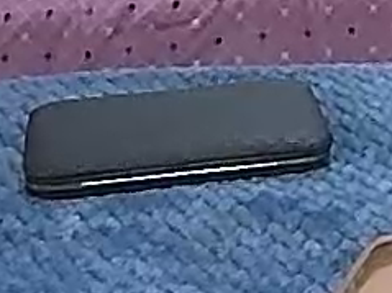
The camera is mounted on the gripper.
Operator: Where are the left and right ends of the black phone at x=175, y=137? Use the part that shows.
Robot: x=22, y=154 and x=329, y=121
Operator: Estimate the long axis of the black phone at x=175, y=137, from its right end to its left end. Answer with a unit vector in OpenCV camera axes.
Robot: x=-0.99, y=0.11, z=-0.05
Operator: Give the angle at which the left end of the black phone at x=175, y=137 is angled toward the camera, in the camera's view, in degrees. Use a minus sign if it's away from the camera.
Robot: 2
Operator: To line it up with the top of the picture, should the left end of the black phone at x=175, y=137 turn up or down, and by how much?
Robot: Turn it 6 deg up
